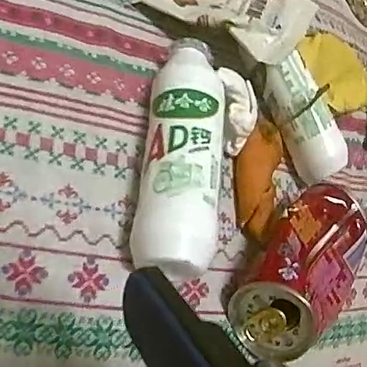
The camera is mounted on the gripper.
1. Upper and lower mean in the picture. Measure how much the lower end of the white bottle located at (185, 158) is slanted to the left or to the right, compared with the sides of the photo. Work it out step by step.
Ends: lower (168, 277); upper (191, 39)
Result: 6 degrees to the left
